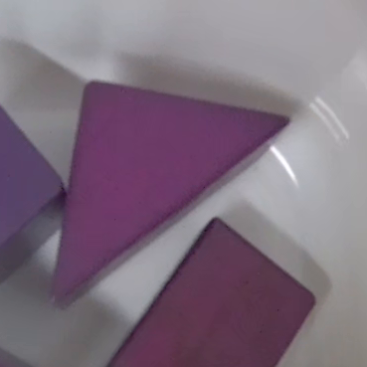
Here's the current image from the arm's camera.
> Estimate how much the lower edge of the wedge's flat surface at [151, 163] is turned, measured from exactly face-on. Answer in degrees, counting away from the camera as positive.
-14
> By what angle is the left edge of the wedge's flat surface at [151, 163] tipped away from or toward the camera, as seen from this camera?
2° toward
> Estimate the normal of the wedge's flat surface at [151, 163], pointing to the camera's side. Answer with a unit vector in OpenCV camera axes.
(0.08, -0.21, -0.97)
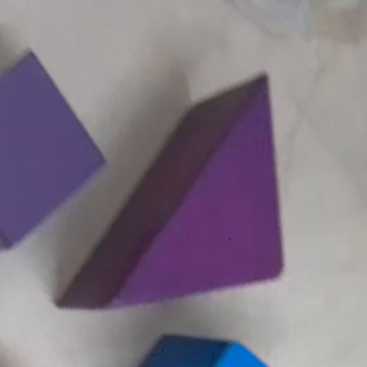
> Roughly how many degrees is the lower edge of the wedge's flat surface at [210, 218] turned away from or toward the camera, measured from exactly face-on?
4° toward
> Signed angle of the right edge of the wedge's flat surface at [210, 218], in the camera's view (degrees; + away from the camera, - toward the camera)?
30
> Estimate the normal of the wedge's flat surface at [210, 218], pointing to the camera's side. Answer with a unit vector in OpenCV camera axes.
(0.48, -0.11, -0.87)
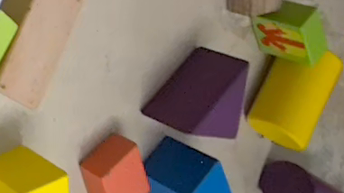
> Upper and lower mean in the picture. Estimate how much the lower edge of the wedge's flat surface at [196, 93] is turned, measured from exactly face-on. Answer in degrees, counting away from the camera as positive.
-40
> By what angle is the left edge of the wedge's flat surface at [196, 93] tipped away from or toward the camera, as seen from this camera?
9° away
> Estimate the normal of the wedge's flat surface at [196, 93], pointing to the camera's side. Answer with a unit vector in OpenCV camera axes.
(-0.14, -0.64, -0.76)
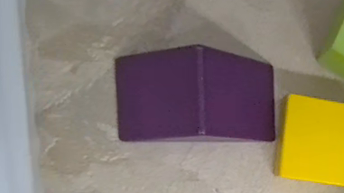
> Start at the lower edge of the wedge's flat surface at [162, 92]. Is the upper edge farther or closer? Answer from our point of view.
Farther
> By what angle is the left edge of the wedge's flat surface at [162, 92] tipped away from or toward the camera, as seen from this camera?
41° away
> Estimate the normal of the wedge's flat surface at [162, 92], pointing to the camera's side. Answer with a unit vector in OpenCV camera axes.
(-0.64, -0.11, -0.76)
